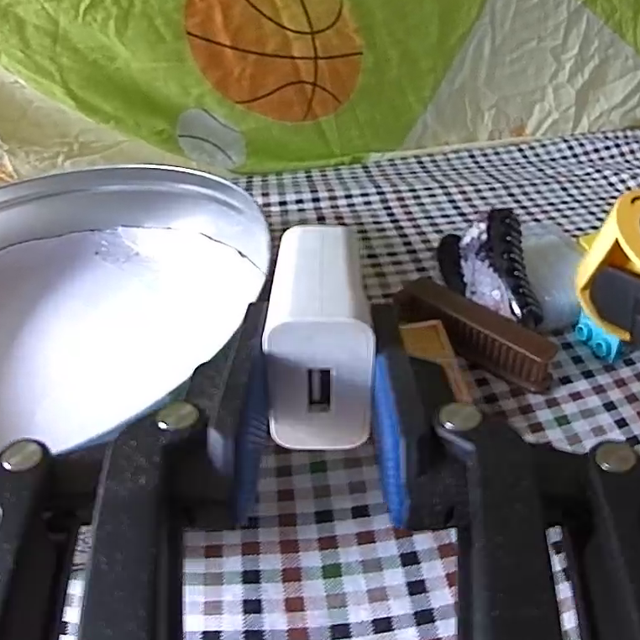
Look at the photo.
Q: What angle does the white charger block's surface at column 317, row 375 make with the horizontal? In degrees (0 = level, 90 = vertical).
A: 81°
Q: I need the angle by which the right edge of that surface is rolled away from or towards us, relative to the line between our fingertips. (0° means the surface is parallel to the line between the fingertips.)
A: 2° towards
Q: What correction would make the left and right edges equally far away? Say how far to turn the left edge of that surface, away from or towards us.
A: Turn it 1° towards us
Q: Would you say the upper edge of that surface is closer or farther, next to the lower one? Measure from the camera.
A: Closer
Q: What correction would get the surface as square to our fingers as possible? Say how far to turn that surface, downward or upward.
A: Turn it 1° down
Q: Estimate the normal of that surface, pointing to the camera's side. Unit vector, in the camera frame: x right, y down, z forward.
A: x=-0.01, y=0.48, z=-0.87
